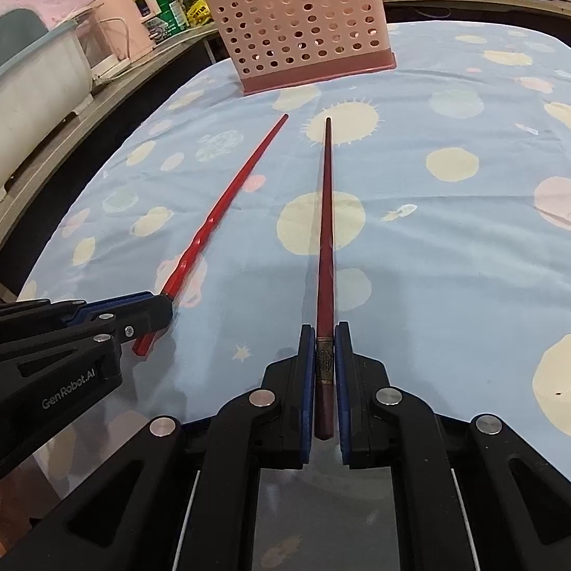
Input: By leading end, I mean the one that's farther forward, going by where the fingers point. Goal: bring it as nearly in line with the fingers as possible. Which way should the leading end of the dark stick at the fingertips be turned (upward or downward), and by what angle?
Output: Turn it 32° down
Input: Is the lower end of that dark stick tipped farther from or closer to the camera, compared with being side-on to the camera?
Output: Closer
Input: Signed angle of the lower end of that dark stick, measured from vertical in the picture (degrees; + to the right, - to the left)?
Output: -1
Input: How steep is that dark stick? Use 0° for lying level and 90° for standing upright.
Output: 6°
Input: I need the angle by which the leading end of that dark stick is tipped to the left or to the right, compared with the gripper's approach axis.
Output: 0°
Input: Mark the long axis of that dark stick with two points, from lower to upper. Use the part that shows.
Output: (324,439) and (328,117)
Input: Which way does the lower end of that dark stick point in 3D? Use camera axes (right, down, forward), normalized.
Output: (-0.09, 0.79, -0.61)
